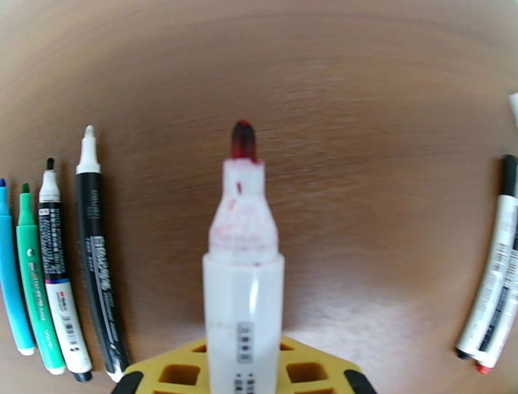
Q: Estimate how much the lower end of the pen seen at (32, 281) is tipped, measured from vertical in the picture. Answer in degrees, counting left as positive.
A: -10
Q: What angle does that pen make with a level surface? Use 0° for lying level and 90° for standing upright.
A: 1 degree
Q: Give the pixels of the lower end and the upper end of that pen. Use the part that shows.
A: (58, 374) and (25, 183)
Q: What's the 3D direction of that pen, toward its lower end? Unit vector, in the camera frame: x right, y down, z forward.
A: x=0.10, y=0.99, z=-0.09
